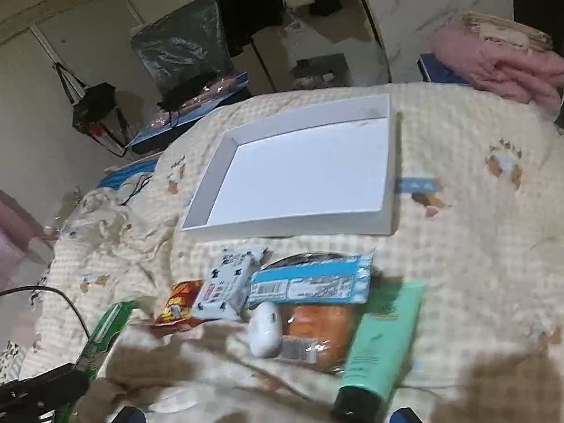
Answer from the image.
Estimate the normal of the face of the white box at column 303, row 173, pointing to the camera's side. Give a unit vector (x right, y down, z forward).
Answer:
(-0.49, -0.55, -0.67)
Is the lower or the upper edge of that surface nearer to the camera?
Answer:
Lower.
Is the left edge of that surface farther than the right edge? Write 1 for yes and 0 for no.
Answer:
1
